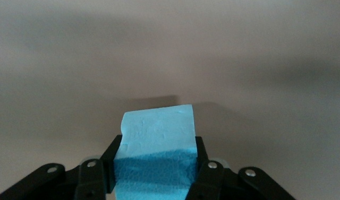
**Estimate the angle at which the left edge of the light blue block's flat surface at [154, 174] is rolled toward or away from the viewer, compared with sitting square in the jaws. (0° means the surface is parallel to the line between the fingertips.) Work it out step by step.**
Normal (right, down, forward): (0.01, 0.27, -0.96)
Line between the fingertips: (1.00, -0.02, -0.01)
Result: Toward by 1 deg

